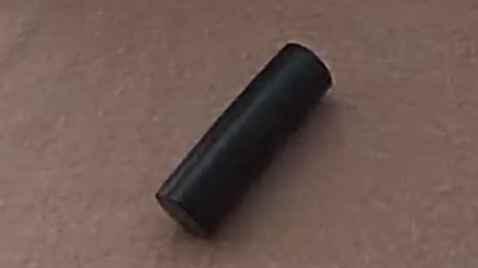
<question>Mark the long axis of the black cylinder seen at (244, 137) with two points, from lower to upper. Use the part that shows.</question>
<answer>(176, 221) and (316, 56)</answer>
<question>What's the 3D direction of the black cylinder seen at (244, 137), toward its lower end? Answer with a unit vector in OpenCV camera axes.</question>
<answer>(-0.63, 0.72, -0.30)</answer>
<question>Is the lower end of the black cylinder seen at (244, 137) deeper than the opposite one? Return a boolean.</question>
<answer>False</answer>
